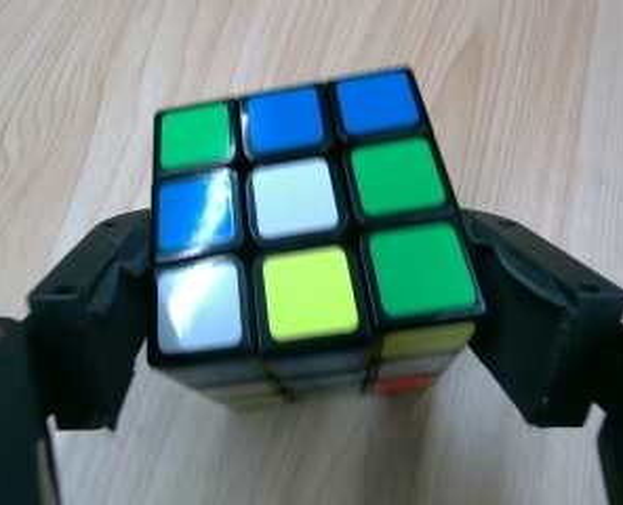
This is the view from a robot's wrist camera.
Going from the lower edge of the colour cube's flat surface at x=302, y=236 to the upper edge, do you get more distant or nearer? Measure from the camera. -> more distant
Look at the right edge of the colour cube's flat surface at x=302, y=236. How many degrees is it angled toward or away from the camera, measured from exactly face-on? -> 5° toward the camera
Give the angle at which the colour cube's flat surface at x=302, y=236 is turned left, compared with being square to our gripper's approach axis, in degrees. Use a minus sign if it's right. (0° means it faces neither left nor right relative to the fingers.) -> 10
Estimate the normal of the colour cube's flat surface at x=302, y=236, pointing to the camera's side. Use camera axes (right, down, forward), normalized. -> [-0.06, -0.41, -0.91]
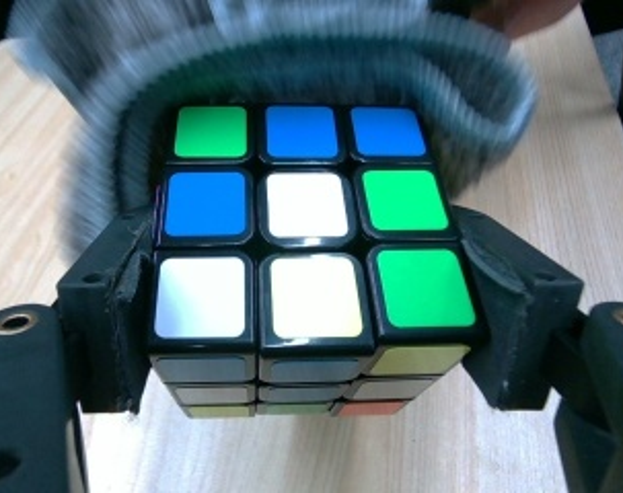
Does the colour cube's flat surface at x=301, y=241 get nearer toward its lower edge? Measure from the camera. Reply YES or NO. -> YES
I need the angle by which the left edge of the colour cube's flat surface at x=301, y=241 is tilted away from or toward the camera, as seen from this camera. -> 6° toward the camera
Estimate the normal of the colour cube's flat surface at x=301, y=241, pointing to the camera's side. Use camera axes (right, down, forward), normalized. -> [0.10, -0.50, -0.86]
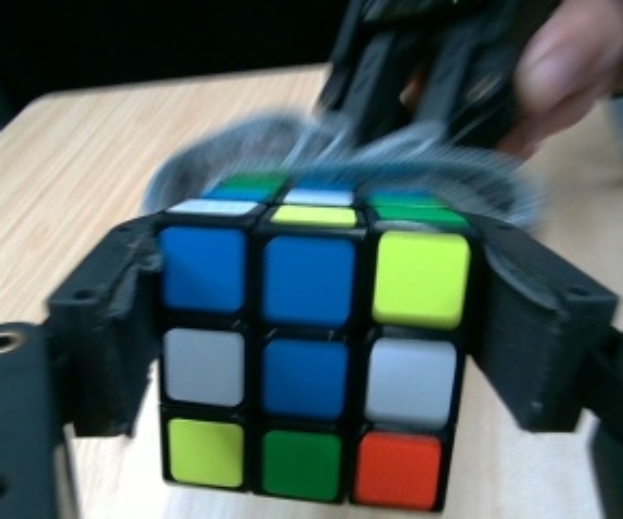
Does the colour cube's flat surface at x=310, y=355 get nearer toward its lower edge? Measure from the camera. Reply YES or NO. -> NO
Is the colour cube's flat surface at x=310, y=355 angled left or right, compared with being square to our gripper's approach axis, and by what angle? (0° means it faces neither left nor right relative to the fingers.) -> 4° left
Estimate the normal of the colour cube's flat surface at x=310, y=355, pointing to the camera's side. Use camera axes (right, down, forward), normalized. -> [-0.01, 0.20, -0.98]
